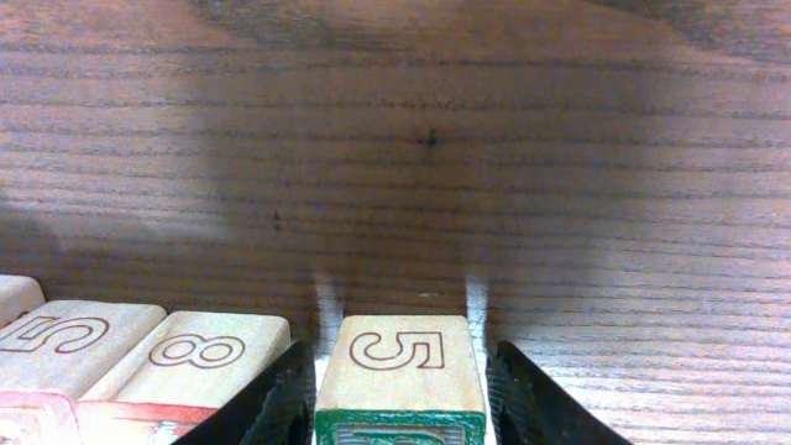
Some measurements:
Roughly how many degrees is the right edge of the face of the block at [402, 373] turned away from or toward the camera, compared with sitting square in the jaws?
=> 1° toward.
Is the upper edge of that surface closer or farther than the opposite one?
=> Farther.
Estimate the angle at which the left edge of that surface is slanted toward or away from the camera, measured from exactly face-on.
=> 0°.
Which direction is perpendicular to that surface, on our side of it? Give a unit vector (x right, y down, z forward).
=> x=-0.01, y=-0.93, z=-0.36
